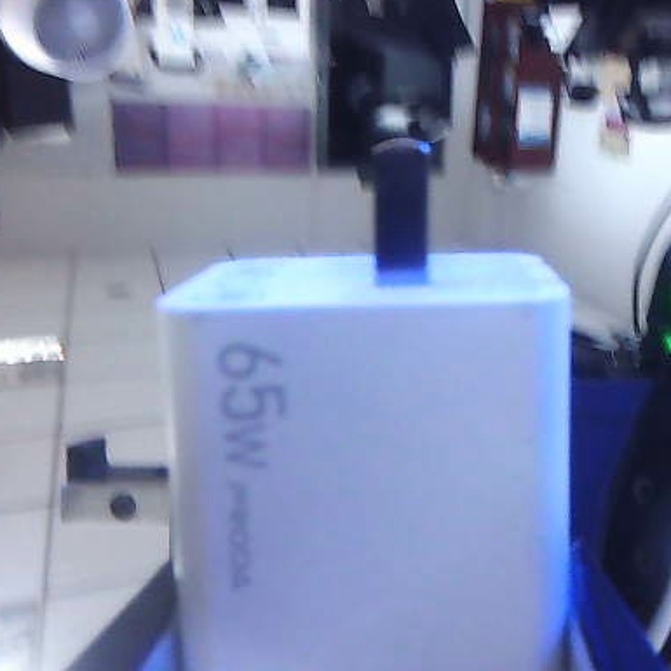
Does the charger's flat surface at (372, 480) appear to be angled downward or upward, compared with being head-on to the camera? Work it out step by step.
Normal (right, down, forward): (-0.02, 0.21, -0.98)
Result: down

